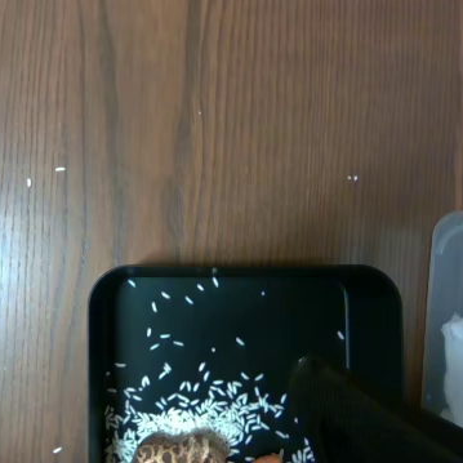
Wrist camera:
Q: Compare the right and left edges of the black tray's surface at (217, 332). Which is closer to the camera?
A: Left
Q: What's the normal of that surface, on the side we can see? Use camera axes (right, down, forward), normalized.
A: [0.28, -0.04, -0.96]
